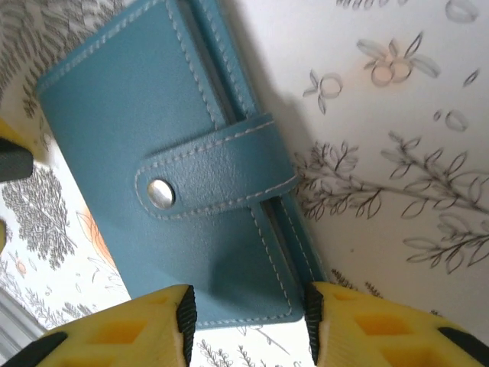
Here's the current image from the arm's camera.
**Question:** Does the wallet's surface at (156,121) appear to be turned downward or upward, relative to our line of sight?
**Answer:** Downward.

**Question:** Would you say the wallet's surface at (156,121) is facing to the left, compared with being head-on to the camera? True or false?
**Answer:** True.

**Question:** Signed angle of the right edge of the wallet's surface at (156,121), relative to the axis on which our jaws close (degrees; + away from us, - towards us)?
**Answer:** -24

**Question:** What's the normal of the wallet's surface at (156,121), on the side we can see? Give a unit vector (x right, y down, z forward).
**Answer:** x=-0.41, y=0.27, z=-0.87

